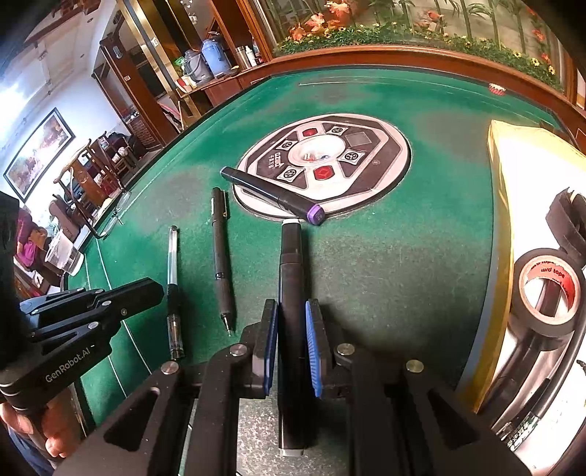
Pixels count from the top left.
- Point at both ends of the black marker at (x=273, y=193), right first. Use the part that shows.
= (x=325, y=218) and (x=221, y=170)
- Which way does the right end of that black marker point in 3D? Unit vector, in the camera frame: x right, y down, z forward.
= x=0.68, y=0.43, z=-0.60
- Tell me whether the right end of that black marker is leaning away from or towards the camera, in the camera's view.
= towards
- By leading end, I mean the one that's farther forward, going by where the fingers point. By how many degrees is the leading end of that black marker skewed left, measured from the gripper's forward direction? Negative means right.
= 44
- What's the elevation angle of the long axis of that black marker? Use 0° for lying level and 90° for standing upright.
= 1°
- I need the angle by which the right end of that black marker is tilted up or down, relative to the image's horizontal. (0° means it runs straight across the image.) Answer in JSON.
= {"direction": "down", "degrees": 25}
